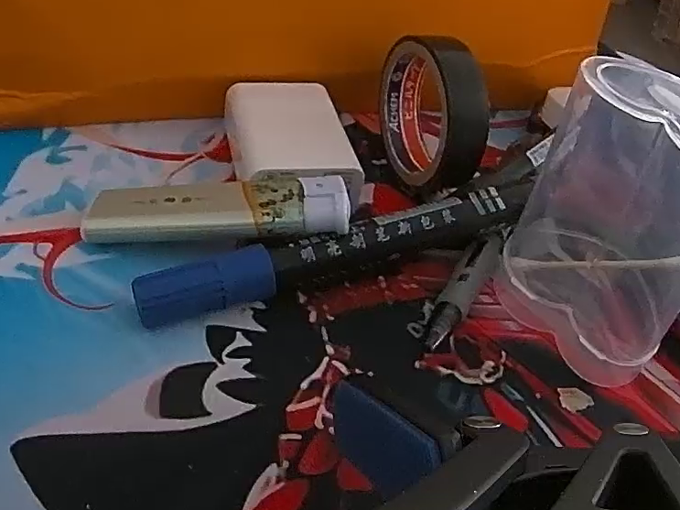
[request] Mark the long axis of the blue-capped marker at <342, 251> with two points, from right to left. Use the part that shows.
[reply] <545, 188> and <134, 308>
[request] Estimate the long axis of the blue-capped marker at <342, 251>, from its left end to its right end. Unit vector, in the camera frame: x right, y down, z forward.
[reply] (0.89, -0.25, 0.38)
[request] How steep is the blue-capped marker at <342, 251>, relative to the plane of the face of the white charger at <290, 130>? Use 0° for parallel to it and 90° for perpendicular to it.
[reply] 2°
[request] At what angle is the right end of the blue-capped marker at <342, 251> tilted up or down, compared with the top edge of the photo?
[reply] 16° up
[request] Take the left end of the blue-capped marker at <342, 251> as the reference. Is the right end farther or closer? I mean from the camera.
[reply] farther
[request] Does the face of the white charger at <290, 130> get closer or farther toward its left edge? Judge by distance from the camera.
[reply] closer
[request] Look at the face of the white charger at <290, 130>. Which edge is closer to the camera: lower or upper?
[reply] lower
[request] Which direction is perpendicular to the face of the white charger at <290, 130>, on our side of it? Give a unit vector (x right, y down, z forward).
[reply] (0.15, -0.69, -0.71)
